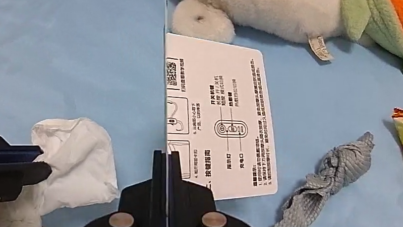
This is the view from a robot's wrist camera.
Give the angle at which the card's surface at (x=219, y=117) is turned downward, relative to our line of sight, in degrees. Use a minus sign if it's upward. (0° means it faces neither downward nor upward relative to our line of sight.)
-18
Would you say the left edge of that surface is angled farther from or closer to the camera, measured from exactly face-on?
Closer to the camera.
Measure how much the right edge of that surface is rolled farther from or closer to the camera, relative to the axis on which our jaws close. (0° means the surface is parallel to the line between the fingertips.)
21 degrees farther from the camera.
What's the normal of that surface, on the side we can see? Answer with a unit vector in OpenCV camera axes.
(0.46, -0.28, -0.84)
